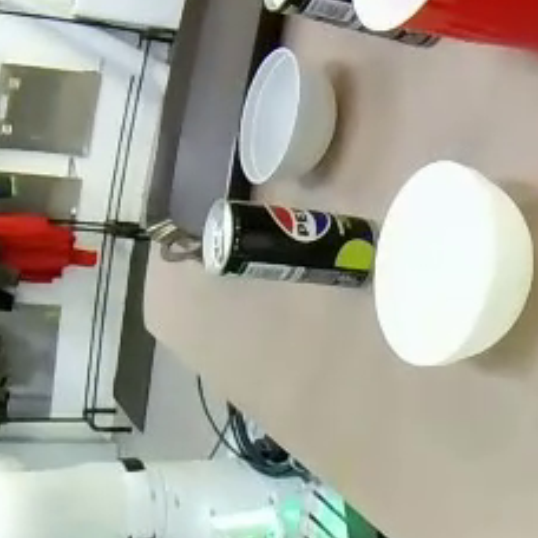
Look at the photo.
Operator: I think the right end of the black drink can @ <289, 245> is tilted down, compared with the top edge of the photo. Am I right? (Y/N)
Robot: Y
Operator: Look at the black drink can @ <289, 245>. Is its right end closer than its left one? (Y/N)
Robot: N
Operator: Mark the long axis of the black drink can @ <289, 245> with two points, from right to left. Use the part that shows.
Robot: <374, 258> and <203, 233>
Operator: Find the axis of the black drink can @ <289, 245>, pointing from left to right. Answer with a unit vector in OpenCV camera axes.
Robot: [0.92, 0.13, 0.36]
